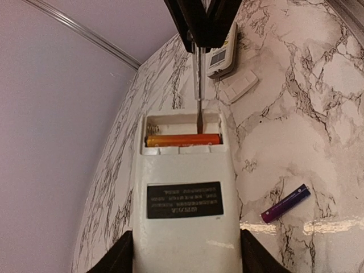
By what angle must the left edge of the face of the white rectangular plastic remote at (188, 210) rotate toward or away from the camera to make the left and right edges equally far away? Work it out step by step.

Normal (right, down, forward): x=-0.05, y=-0.51, z=-0.86
Result: turn it 1° toward the camera

